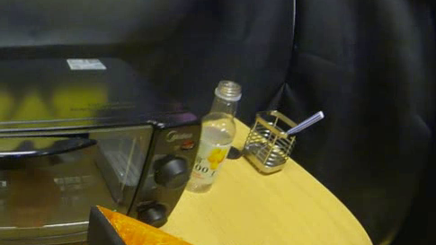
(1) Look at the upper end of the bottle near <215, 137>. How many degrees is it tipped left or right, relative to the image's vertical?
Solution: Right by 17°.
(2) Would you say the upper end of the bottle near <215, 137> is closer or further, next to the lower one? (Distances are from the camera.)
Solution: Closer.
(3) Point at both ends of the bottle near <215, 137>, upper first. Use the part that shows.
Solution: <229, 80> and <196, 192>
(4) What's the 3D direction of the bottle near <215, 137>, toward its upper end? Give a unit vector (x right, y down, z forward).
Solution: x=0.23, y=-0.95, z=-0.20
